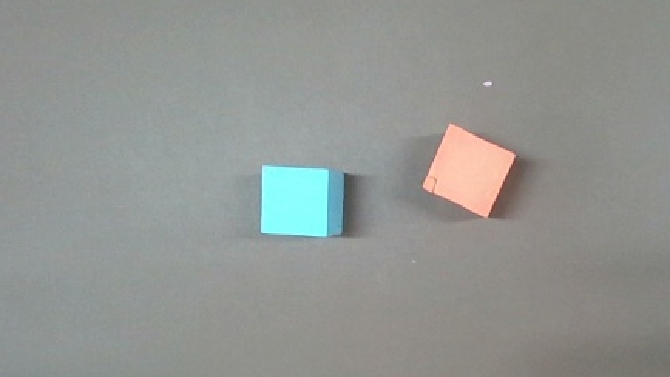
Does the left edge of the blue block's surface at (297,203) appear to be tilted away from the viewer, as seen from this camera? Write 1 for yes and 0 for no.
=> 1
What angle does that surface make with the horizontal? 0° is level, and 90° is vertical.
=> 1°
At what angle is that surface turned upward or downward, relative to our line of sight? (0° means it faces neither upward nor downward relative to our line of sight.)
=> up by 1°
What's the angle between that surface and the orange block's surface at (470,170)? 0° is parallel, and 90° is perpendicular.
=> 1°
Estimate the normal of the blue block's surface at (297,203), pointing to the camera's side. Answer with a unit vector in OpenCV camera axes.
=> [-0.24, -0.04, -0.97]
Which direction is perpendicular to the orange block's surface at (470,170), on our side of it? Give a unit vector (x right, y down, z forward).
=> [-0.24, -0.04, -0.97]
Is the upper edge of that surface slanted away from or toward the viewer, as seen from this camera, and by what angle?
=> away by 4°
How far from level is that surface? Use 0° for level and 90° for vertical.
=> 0°
